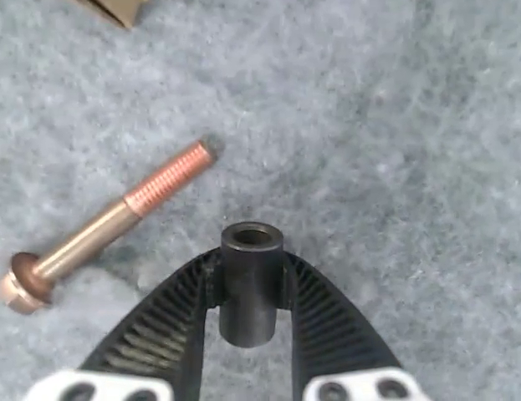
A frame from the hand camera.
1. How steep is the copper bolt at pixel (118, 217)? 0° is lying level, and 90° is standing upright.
5°
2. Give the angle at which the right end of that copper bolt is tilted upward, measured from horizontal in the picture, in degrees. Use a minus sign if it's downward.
37
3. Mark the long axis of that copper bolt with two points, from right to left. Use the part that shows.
(210, 147) and (6, 303)
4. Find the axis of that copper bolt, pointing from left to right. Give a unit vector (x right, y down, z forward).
[0.79, -0.62, 0.03]
